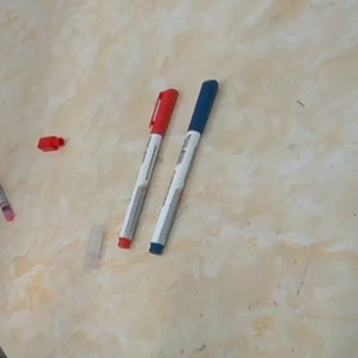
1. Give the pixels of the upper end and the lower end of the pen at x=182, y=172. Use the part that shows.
x=212, y=80 and x=154, y=254
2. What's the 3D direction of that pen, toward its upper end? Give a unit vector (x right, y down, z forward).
x=0.26, y=-0.91, z=0.33
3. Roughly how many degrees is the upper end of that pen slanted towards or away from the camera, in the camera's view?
away from the camera by 21 degrees
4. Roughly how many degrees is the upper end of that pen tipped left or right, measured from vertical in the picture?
right by 19 degrees
